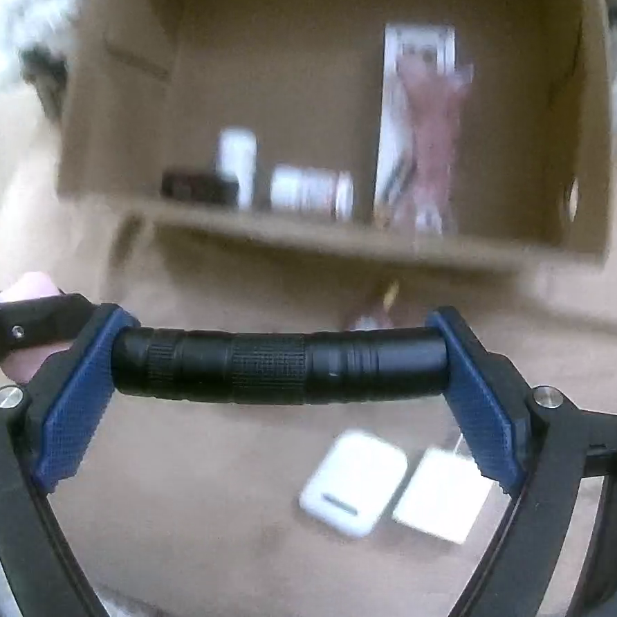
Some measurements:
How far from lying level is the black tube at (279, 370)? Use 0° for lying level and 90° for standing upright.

14°

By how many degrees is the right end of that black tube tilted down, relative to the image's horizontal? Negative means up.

0

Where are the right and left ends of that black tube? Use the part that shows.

(447, 362) and (111, 359)

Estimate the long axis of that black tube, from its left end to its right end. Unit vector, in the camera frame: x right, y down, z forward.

(1.00, 0.00, 0.05)

